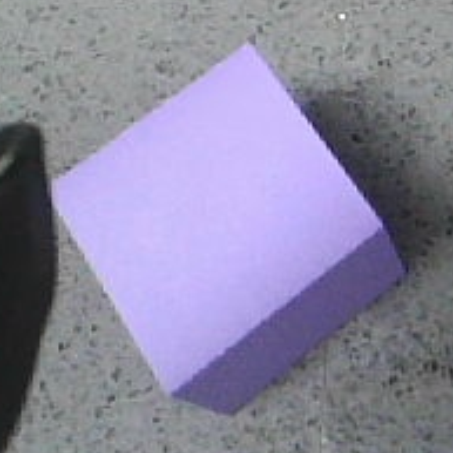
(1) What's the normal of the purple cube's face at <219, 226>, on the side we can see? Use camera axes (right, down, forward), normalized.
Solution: [-0.21, -0.20, -0.96]
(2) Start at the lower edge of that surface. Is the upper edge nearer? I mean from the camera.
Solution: no
